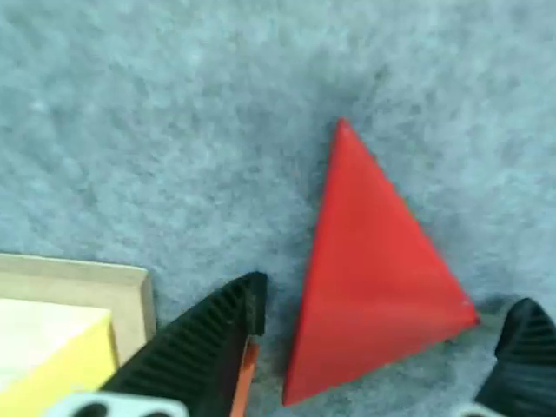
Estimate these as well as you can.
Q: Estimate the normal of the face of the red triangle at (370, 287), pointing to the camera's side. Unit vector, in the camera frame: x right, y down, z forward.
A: [-0.06, 0.44, -0.90]
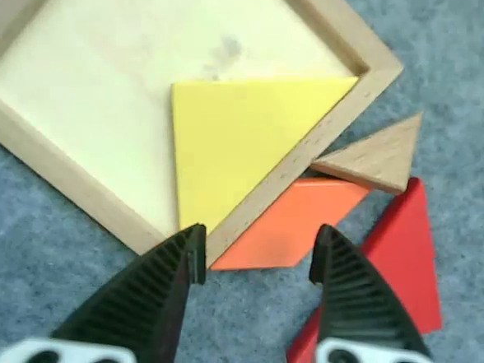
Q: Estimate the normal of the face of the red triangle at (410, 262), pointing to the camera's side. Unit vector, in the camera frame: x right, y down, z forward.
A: [0.15, 0.22, -0.96]
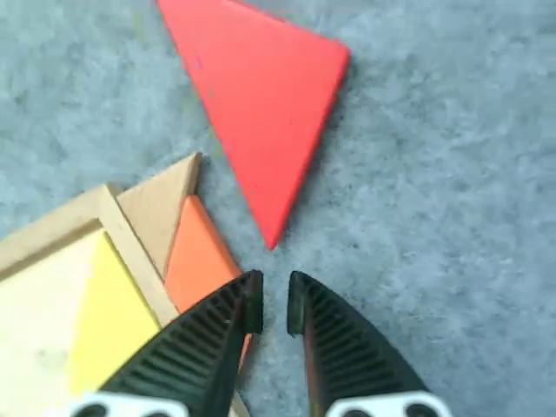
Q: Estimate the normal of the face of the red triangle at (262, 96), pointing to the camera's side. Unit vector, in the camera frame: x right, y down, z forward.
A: [-0.21, 0.18, -0.96]
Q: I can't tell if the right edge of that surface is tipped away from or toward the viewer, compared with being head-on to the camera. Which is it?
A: Toward the viewer.
